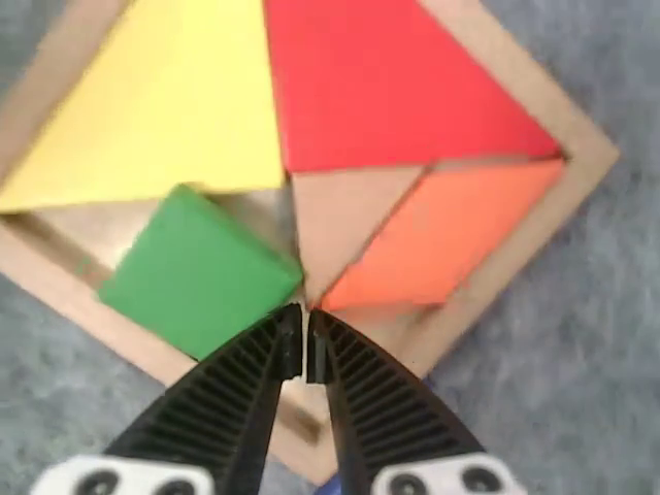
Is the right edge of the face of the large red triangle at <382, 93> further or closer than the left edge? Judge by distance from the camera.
further
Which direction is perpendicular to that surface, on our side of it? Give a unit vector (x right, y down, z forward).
x=0.08, y=0.21, z=-0.97
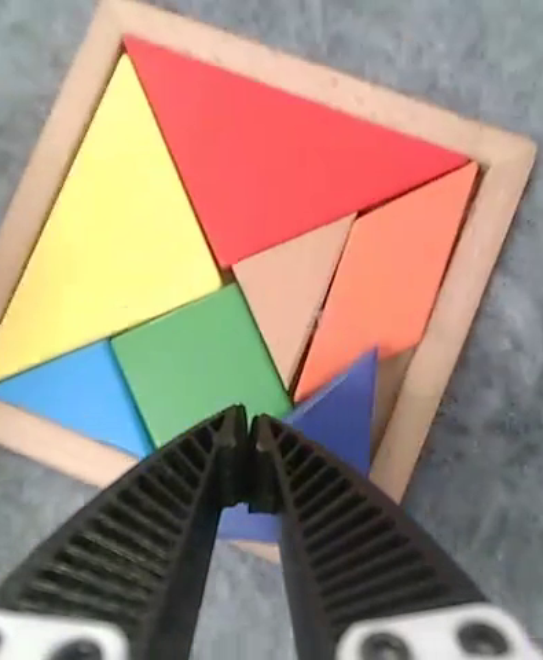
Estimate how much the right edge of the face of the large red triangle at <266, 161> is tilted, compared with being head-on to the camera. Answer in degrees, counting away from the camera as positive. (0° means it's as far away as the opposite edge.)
-6
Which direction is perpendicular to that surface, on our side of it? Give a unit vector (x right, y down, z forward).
x=-0.08, y=-0.08, z=-0.99
